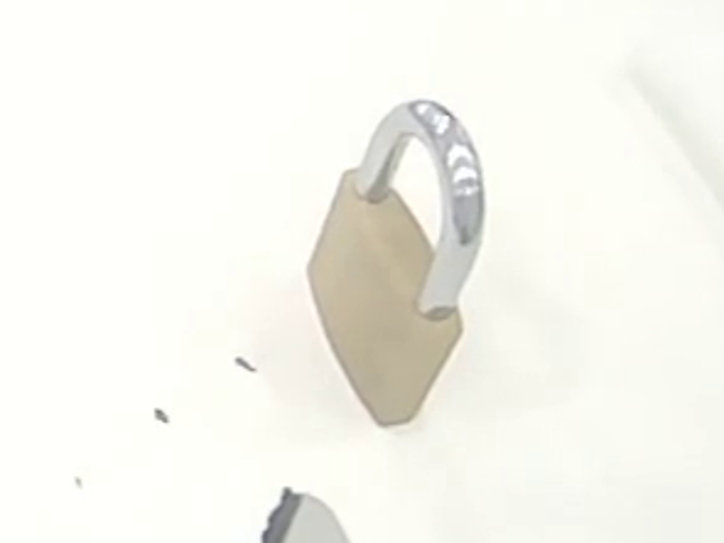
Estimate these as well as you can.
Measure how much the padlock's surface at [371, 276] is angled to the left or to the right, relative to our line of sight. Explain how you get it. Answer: Normal (right, down, forward): x=-0.86, y=0.14, z=-0.49
Result: left by 60 degrees
